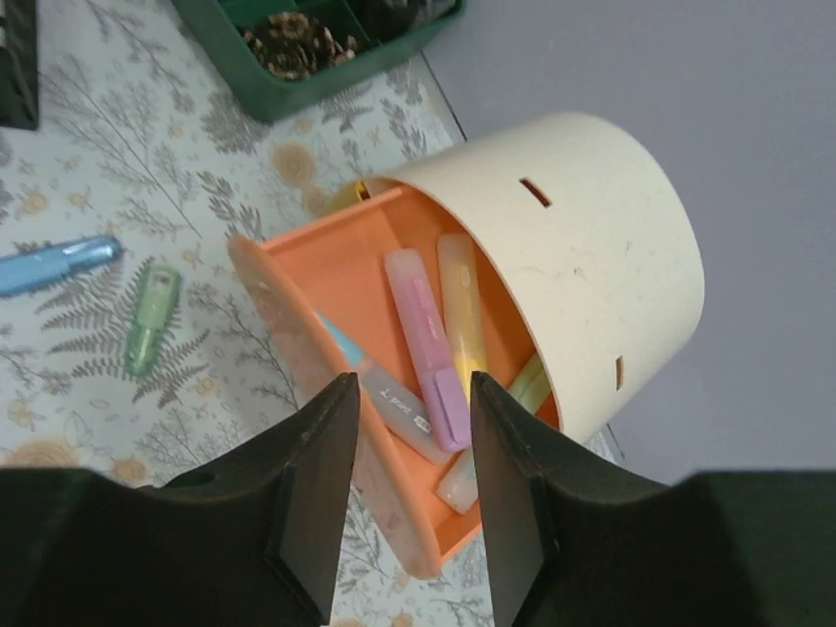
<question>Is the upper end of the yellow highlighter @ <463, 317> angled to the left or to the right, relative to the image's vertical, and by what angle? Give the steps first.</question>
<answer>Ends: upper <453, 233>; lower <473, 401>
Result: left by 7 deg</answer>
